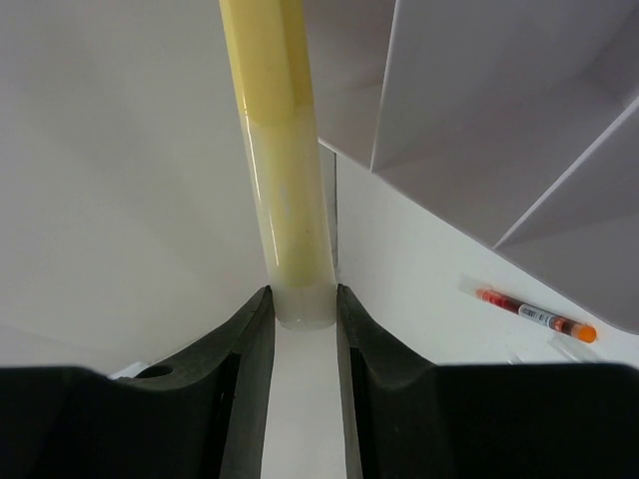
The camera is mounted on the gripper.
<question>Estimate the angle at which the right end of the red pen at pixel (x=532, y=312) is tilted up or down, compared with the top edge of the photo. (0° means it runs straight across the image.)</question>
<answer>Down by 21°</answer>
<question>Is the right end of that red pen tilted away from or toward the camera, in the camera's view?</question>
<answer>Toward the camera</answer>
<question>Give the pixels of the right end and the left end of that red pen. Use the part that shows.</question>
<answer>(x=596, y=337) and (x=476, y=291)</answer>
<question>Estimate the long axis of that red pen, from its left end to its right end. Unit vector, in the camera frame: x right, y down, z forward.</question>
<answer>[0.23, 0.11, -0.97]</answer>
